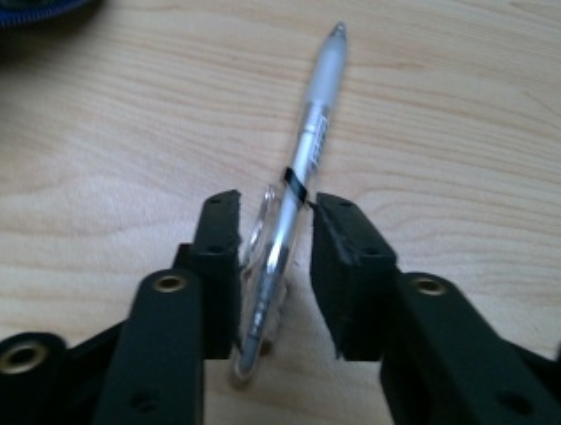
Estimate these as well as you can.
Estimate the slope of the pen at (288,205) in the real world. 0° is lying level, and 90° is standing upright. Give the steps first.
Ends: upper (341,23); lower (238,380)
Axis, lower to upper (right, down, forward): [0.25, -0.85, 0.46]
Up: [0.12, -0.46, -0.88]
Result: 1°.
